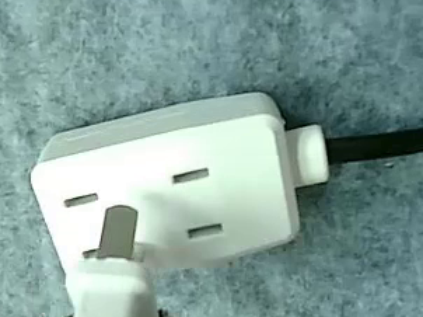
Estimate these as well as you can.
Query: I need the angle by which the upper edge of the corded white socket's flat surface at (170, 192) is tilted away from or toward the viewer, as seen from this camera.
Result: toward by 20 degrees
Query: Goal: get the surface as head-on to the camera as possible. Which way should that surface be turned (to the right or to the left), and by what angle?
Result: turn it right by 4 degrees
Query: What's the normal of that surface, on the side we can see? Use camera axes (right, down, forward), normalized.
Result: x=0.00, y=0.30, z=-0.95
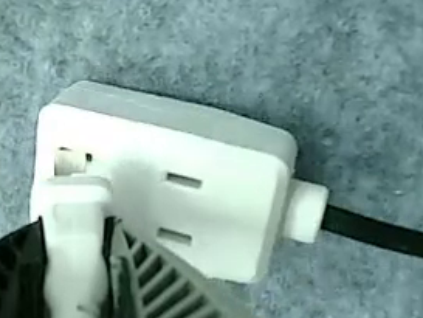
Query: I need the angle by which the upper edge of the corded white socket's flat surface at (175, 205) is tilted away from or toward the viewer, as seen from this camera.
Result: toward by 24 degrees
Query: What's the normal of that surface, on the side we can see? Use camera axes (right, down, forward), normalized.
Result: x=-0.04, y=0.35, z=-0.94
